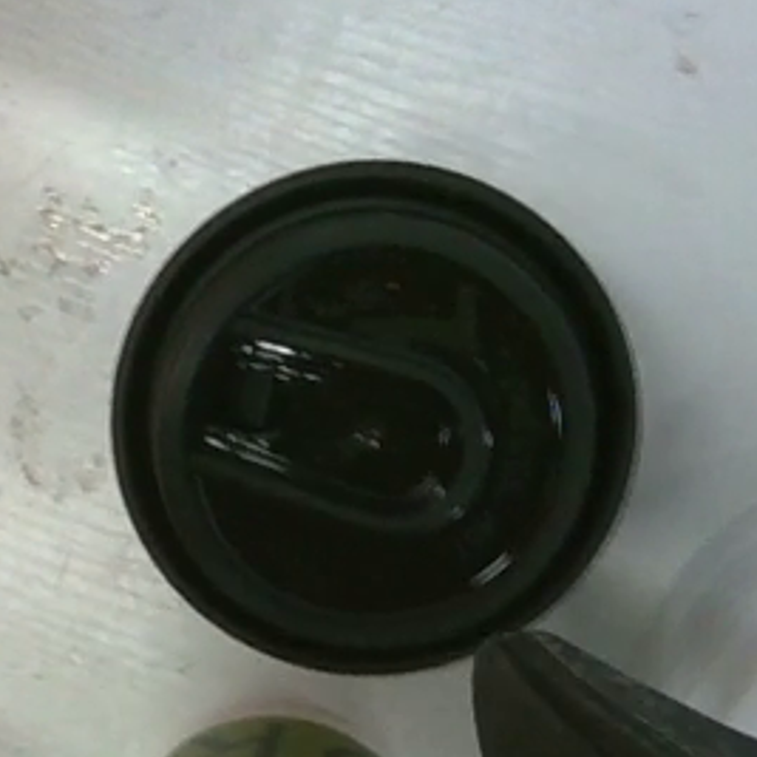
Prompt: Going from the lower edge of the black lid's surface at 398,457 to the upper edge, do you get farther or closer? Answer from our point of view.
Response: Closer.

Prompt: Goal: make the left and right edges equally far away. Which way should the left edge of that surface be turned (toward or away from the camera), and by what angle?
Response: Turn it away from the camera by 3 degrees.

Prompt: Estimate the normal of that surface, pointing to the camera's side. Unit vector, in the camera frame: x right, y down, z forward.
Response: [0.03, 0.09, -1.00]

